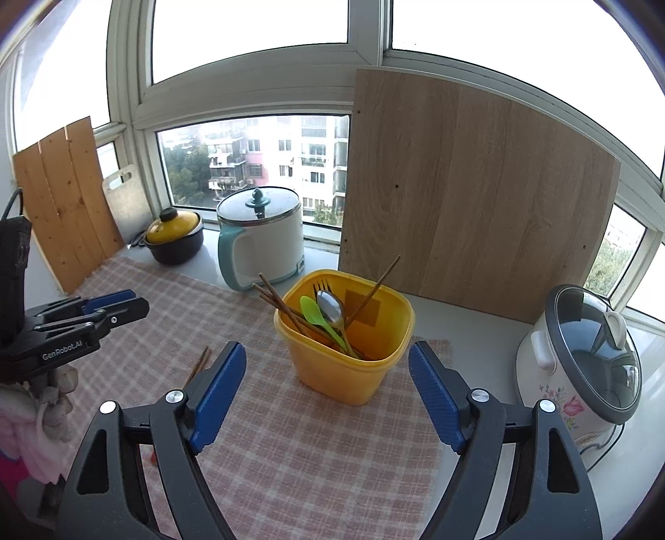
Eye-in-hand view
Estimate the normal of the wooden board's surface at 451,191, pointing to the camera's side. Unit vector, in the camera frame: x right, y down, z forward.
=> [-0.31, 0.46, -0.83]
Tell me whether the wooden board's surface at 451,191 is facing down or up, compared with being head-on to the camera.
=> Down.
